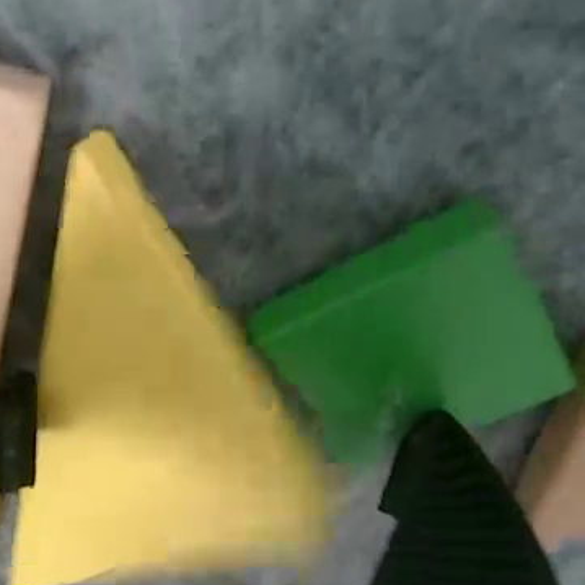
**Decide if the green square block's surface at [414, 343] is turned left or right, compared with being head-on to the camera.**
Right.

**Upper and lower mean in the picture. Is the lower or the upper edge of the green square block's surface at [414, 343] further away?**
Lower.

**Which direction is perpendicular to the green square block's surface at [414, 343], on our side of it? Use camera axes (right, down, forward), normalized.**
[0.15, 0.60, -0.78]

